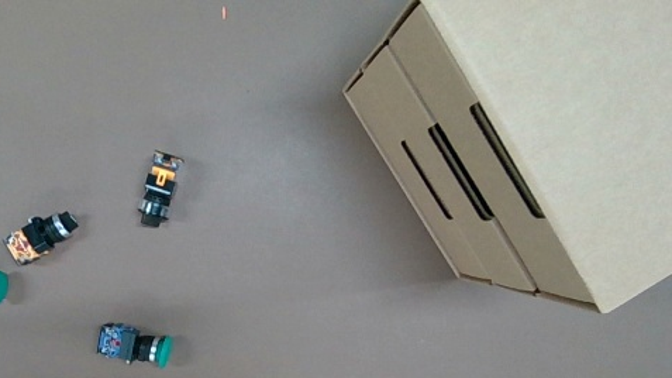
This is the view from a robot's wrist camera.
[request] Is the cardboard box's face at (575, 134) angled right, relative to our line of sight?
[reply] yes
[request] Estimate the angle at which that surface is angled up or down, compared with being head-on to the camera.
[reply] up by 7 degrees
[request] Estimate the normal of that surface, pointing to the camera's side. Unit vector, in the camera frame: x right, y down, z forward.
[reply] [0.17, -0.06, -0.98]
